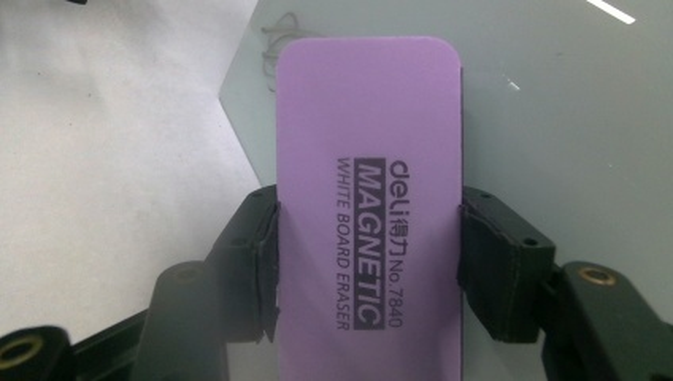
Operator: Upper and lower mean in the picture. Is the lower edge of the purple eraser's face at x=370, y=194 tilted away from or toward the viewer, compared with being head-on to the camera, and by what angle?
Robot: away from the viewer by 2°
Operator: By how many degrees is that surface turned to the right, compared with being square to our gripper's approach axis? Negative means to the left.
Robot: -4
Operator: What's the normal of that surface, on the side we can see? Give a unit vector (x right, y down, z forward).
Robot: (-0.05, 0.02, -1.00)
